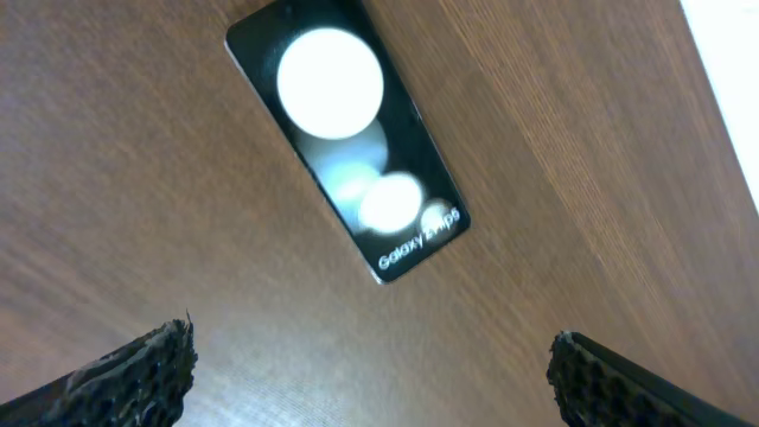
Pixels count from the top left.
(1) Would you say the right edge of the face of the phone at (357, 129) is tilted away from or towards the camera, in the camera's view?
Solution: away
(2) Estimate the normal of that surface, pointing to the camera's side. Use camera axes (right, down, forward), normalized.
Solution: (0.27, 0.20, -0.94)
